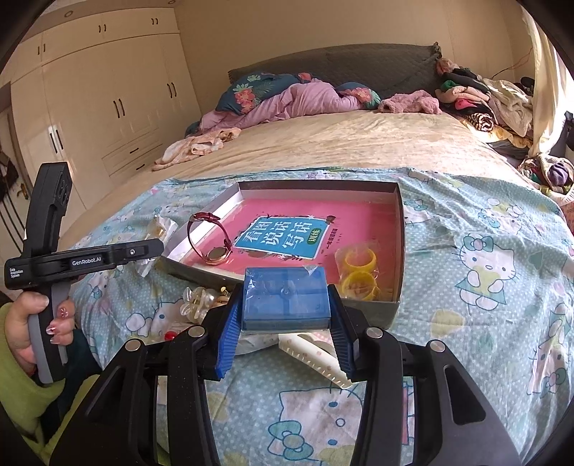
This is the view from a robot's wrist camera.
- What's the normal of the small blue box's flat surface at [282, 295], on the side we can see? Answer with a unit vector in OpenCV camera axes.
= (-0.06, -0.67, -0.74)
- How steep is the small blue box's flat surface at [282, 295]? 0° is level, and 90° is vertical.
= 14°
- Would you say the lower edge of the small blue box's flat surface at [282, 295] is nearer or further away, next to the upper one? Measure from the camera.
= nearer
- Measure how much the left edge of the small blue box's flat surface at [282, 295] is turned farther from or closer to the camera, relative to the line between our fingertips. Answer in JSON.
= {"direction": "farther", "degrees": 4}
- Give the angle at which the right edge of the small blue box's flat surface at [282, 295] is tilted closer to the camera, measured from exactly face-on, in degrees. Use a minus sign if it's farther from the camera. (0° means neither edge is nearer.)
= 5
